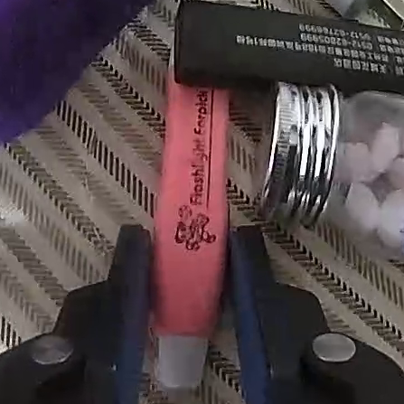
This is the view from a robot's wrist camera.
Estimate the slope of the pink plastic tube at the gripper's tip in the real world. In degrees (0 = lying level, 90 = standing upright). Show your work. Ends: upper 200,68; lower 180,395
Axis, lower to upper (right, down, forward): (0.05, -0.98, 0.19)
Up: (0.07, -0.28, -0.96)
Result: 5 deg
